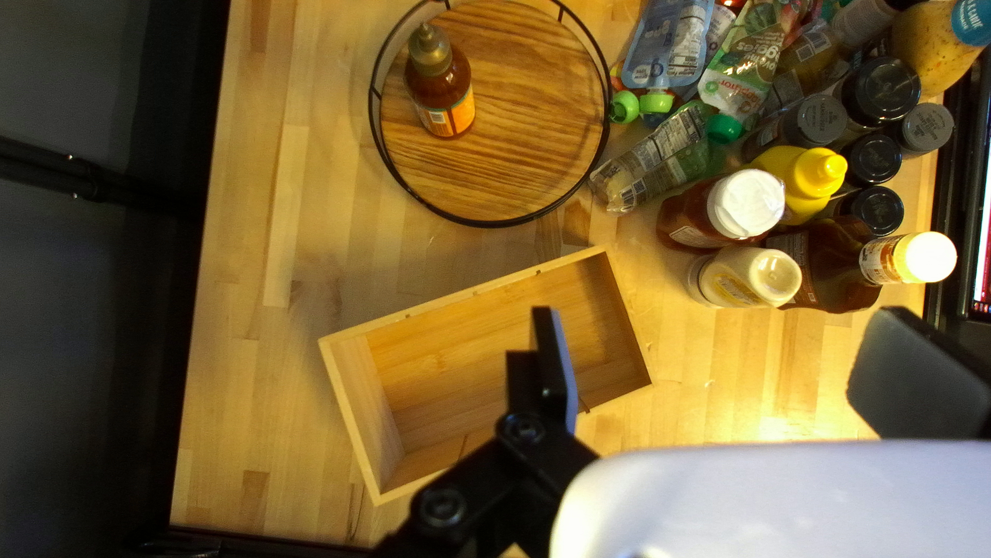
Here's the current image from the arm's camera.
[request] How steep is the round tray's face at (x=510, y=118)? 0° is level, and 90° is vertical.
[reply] 0°
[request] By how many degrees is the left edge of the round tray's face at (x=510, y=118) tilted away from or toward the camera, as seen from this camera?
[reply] 0°
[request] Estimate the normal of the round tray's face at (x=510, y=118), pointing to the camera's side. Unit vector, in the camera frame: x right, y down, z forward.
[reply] (-0.02, -0.03, -1.00)
